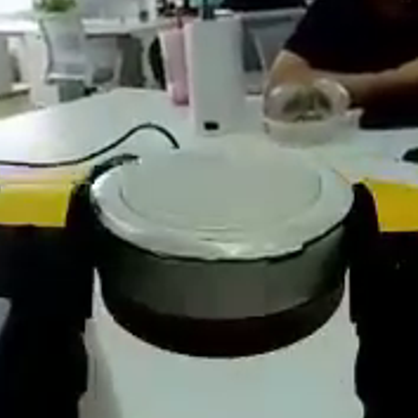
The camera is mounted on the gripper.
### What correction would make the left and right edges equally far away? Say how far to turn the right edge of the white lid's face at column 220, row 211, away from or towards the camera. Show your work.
Normal (right, down, forward): x=-0.01, y=-0.77, z=-0.63
Result: 0 degrees

